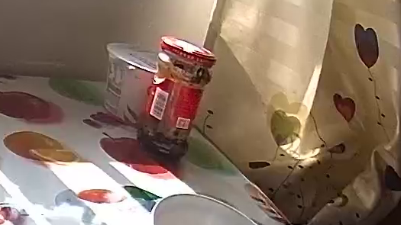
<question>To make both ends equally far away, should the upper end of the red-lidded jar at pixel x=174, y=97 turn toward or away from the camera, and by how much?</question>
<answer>turn it away from the camera by 17°</answer>
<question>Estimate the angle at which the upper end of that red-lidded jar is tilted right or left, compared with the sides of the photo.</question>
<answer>right by 17°</answer>
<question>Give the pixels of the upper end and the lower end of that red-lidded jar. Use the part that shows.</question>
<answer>x=190, y=41 and x=156, y=153</answer>
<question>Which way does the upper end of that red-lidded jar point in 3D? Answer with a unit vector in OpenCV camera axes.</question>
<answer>[0.36, -0.88, -0.30]</answer>
